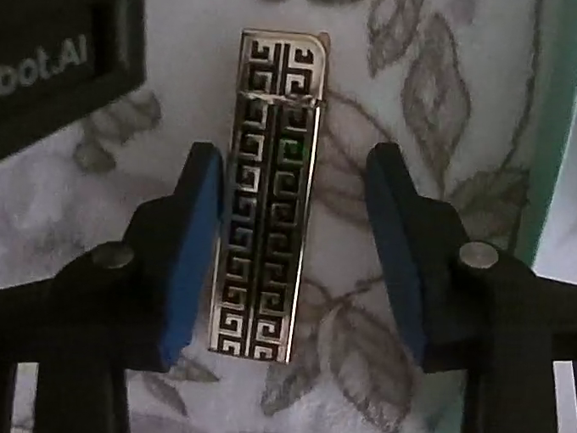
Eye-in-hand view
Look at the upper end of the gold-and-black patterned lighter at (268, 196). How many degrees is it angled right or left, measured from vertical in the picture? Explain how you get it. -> Ends: upper (289, 30); lower (248, 360)
Result: Right by 7°.
